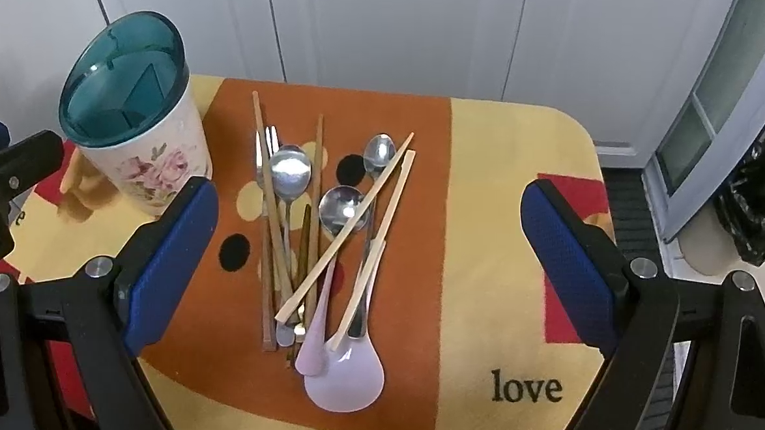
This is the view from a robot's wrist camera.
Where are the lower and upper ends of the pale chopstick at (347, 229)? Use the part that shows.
(278, 321) and (413, 133)

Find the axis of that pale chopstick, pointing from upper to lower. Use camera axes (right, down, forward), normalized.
[-0.48, 0.75, -0.46]

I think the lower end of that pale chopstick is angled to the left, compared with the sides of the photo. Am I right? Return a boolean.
True

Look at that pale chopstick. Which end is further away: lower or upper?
The upper end

